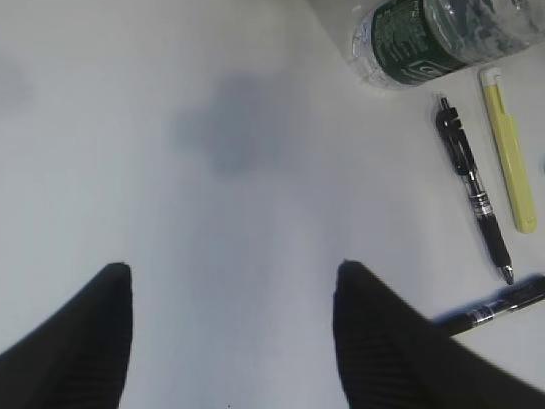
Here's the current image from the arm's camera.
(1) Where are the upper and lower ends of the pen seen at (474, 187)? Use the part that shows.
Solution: (439, 96) and (510, 284)
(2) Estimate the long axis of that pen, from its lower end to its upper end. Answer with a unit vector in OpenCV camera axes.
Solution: x=-0.37, y=-0.91, z=-0.18
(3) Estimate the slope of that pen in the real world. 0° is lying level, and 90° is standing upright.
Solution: 1°
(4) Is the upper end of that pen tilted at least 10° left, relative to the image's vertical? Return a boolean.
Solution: True
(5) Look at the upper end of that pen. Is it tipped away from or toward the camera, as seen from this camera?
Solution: Toward
